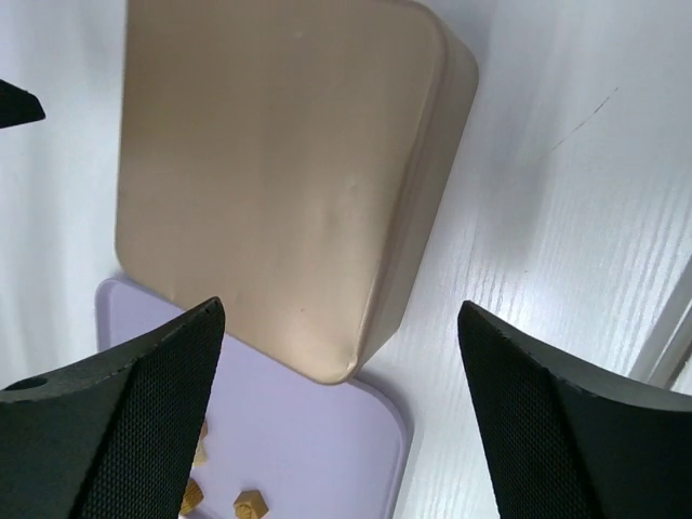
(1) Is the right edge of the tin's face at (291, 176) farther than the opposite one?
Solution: no
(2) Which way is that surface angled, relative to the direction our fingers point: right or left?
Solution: left
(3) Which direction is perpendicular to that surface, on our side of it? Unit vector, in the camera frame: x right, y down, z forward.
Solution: [-0.45, 0.22, -0.87]
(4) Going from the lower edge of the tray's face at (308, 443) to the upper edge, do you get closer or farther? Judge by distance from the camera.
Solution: closer
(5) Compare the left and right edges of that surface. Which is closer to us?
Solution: the right edge
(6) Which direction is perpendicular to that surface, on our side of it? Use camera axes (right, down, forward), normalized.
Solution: [-0.46, 0.22, -0.86]
